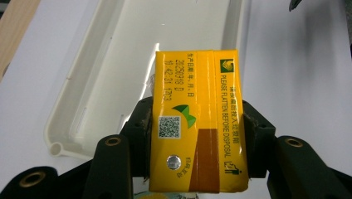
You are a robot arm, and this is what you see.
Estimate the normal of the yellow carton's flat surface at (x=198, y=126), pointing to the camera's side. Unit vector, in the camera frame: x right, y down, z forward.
(-0.03, -0.25, -0.97)
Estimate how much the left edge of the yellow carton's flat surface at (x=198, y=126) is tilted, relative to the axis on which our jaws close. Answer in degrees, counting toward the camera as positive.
-2
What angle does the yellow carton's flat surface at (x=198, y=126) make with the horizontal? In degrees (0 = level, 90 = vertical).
5 deg
